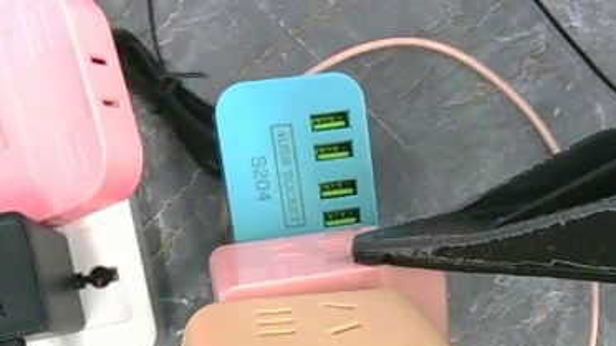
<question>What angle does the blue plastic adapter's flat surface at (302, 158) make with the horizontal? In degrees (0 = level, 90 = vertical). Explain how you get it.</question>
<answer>Normal (right, down, forward): (0.04, -0.21, -0.98)
Up: (0.11, -0.20, -0.97)
Result: 4°</answer>
